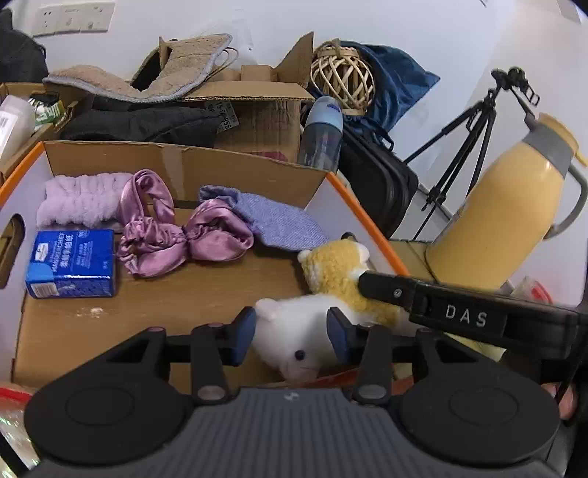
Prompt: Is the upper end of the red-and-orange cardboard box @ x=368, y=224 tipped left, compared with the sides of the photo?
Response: yes

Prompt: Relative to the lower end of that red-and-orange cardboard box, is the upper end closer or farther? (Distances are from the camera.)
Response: farther

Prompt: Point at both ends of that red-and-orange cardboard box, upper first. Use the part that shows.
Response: x=328, y=172 and x=406, y=278

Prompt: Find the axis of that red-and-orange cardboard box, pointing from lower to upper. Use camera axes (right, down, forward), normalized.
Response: (-0.33, -0.69, 0.64)

